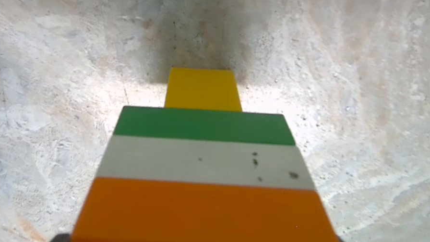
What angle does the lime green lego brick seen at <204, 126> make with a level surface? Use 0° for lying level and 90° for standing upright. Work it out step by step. Ends: right <294, 130>; left <114, 122>
Axis, left to right (right, down, forward): [1.00, 0.04, 0.09]
Up: [0.08, 0.53, -0.85]
Result: 1 degree.
